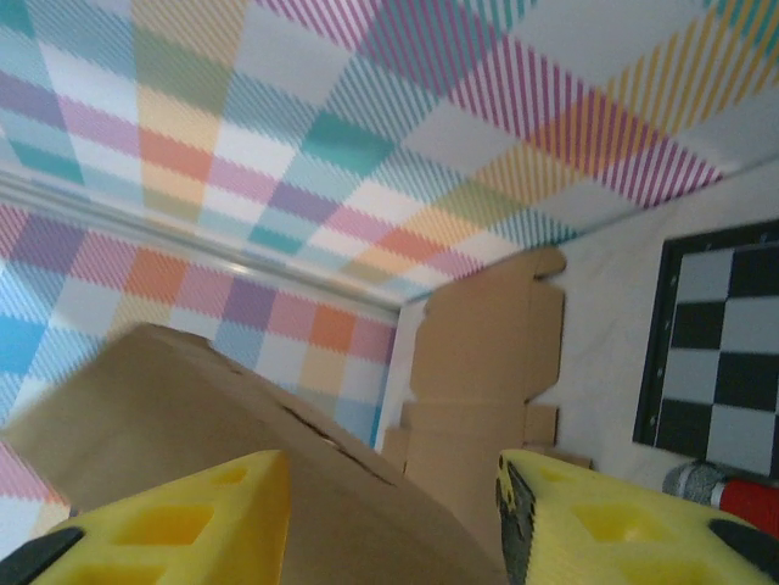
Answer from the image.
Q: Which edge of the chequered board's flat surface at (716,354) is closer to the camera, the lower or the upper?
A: Lower
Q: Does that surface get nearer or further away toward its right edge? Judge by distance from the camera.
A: Nearer
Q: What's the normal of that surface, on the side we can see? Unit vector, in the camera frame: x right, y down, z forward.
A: (-0.88, -0.29, -0.37)
